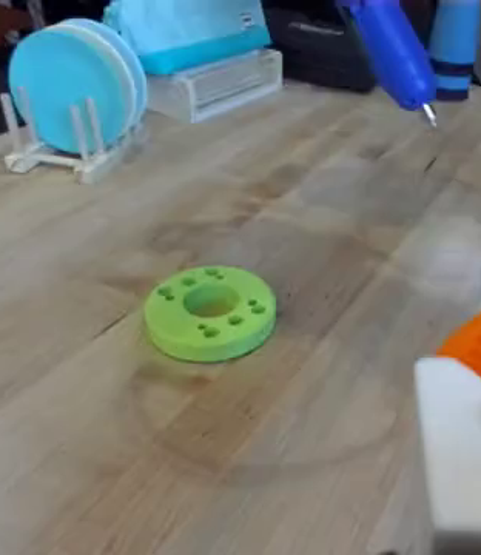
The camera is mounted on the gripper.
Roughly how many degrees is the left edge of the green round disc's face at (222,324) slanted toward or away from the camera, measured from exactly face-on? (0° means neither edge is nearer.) 7 degrees away from the camera
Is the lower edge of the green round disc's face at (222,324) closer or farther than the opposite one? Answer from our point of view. closer
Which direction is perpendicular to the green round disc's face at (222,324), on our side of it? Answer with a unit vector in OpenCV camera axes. (-0.05, -0.79, -0.61)
